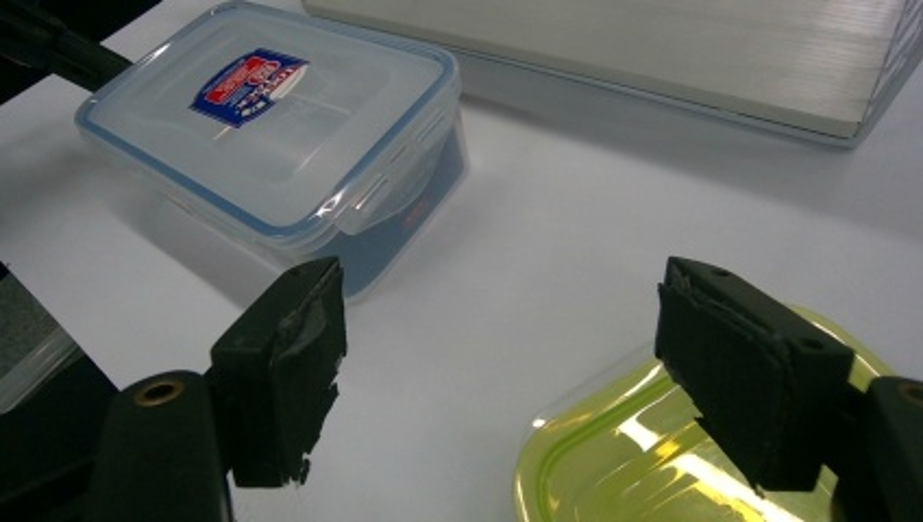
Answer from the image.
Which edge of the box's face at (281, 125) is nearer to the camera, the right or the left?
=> The right edge
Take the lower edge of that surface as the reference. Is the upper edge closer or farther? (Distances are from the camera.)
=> Farther
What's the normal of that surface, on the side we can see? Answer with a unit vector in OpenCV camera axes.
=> (-0.20, -0.51, -0.84)
